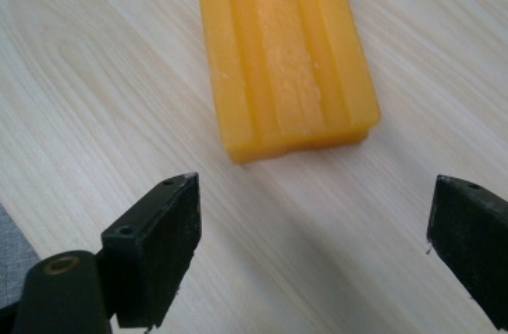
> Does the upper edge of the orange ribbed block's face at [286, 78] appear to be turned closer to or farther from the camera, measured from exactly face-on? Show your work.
Normal (right, down, forward): (-0.08, -0.21, -0.97)
Result: farther
